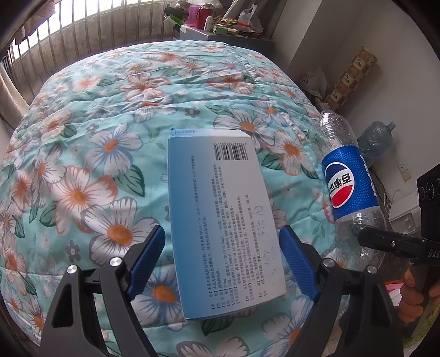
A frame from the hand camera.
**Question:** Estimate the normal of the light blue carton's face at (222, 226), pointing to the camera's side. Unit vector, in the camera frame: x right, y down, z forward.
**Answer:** x=0.22, y=-0.45, z=-0.86

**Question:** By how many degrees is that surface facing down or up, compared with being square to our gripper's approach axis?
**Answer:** up by 41°

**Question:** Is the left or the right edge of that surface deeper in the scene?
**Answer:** the right edge

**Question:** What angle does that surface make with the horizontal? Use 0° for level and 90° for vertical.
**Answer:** 0°

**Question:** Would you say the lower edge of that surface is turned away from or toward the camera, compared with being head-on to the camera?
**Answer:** toward the camera

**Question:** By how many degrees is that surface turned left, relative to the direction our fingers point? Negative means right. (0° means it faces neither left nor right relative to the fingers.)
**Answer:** -15

